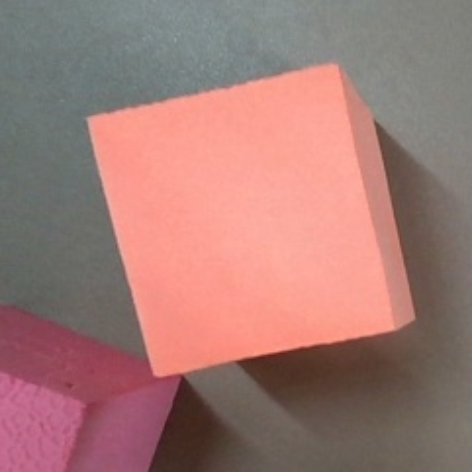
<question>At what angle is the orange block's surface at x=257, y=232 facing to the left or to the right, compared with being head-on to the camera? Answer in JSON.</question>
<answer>{"direction": "left", "degrees": 16}</answer>
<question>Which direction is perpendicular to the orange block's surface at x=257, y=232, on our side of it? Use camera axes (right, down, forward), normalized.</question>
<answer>[-0.30, -0.06, -0.95]</answer>
